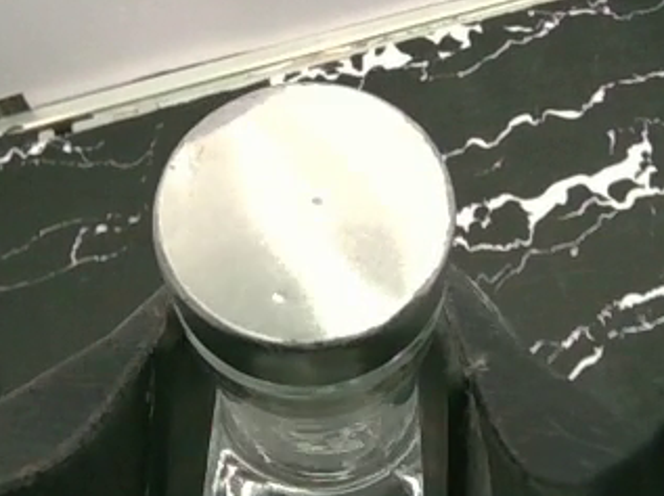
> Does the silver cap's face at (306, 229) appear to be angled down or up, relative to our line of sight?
up
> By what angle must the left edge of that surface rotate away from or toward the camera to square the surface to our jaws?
turn it toward the camera by 1°
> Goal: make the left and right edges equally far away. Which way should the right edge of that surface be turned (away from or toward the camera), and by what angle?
turn it away from the camera by 4°
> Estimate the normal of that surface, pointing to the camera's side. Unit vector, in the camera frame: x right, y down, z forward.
x=-0.04, y=-0.37, z=-0.93
